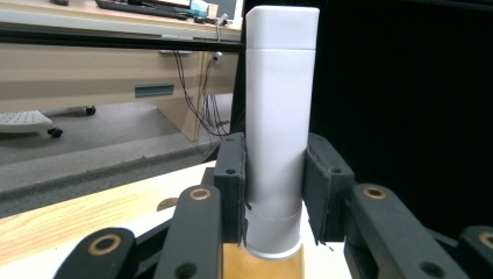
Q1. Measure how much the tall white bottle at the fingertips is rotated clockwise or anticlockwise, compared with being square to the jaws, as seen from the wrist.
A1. 0 degrees

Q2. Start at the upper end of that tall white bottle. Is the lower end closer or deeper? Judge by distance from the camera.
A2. deeper

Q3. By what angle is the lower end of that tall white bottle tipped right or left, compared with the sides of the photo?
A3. 2 degrees left

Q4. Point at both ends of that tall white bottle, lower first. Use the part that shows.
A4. column 272, row 259 and column 283, row 5

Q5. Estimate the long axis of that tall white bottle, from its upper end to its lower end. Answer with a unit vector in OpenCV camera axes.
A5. x=0.00, y=0.96, z=0.28

